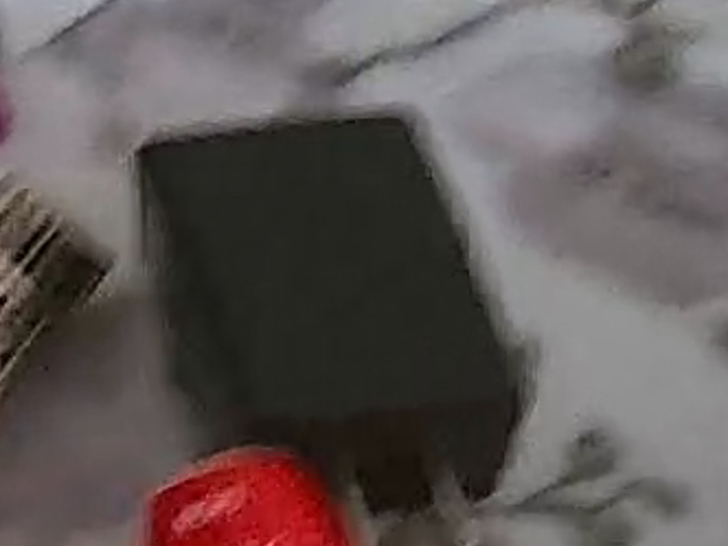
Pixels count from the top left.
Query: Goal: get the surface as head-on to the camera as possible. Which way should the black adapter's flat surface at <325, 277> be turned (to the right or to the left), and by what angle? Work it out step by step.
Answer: Normal (right, down, forward): [0.16, -0.63, -0.76]
Result: turn it 10° left
